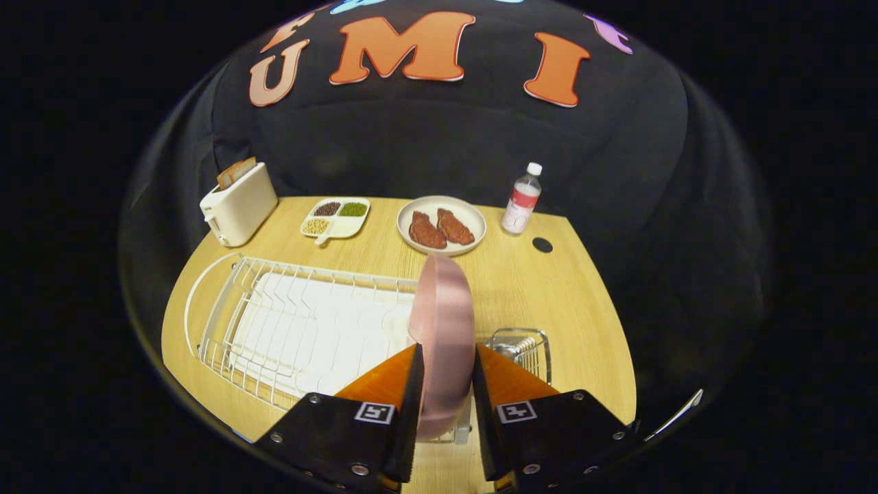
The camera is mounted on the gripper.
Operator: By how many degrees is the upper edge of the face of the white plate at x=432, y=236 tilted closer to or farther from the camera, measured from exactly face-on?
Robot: 45 degrees farther from the camera
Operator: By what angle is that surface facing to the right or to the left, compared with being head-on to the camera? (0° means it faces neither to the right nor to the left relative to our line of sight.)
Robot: 2 degrees to the right
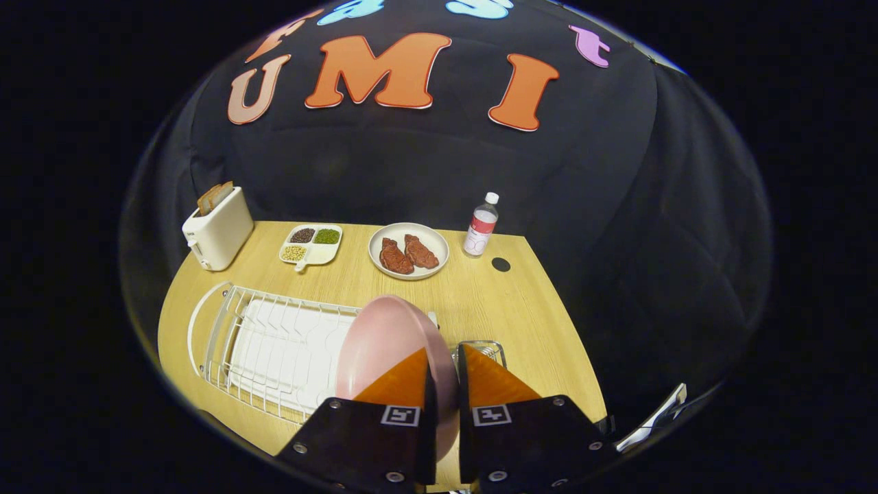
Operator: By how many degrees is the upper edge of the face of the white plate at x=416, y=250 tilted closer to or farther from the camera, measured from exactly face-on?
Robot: 43 degrees farther from the camera
